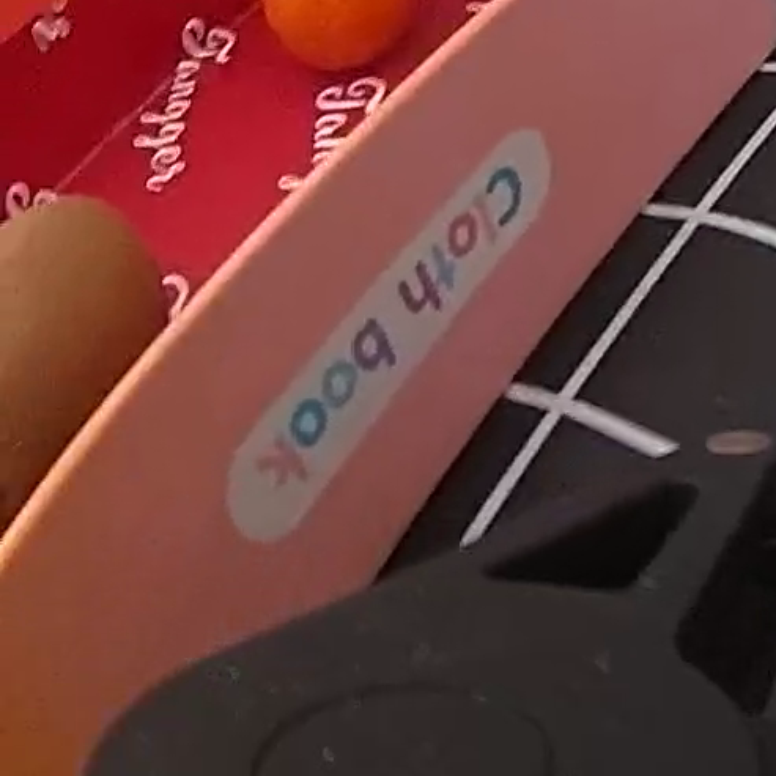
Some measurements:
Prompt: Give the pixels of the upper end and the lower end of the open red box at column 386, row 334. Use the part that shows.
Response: column 549, row 142 and column 239, row 535

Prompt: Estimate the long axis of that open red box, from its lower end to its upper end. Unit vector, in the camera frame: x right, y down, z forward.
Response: x=0.62, y=-0.73, z=0.30

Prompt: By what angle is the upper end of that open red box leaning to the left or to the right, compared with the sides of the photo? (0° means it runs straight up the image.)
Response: 38 degrees right

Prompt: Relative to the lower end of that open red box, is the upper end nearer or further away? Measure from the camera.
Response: further away

